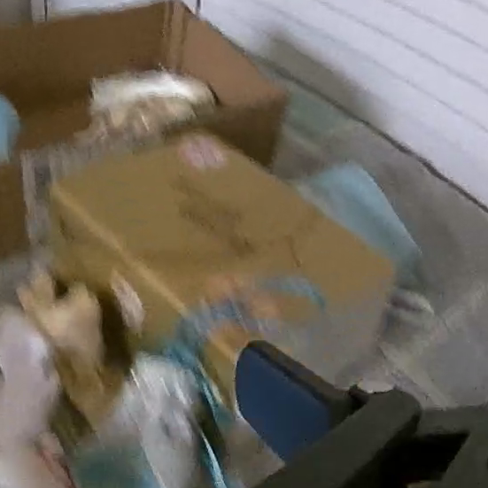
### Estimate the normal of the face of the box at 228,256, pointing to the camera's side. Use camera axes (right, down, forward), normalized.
x=0.17, y=-0.75, z=-0.64

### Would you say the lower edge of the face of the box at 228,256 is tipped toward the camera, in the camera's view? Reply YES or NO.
YES

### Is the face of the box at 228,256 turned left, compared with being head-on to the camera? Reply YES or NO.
NO

